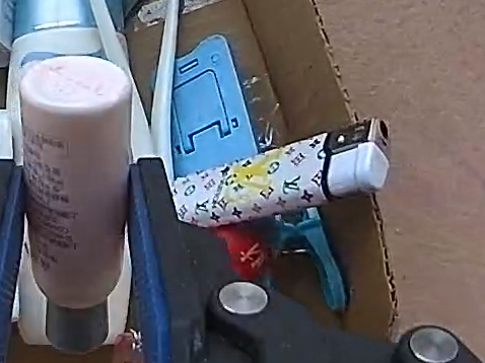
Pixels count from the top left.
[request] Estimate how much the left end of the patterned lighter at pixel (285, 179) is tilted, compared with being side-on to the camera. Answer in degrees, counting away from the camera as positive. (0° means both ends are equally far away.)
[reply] 35
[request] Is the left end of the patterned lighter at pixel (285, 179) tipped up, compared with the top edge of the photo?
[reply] no
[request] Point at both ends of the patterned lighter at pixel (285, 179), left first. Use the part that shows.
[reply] (176, 211) and (391, 143)
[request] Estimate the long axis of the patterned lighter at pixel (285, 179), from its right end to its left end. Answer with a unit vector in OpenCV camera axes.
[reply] [-0.76, 0.23, 0.61]
